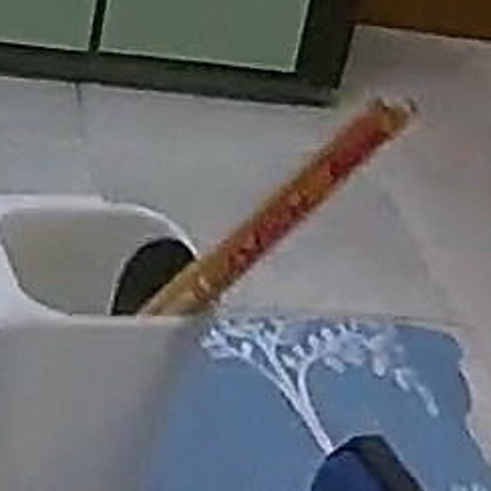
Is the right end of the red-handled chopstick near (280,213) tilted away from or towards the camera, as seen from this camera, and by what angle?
Towards the camera by 30°.
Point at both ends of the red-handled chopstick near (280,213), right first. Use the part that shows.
(403,96) and (153,326)
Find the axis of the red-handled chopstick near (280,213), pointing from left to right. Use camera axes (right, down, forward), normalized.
[0.64, -0.57, -0.52]
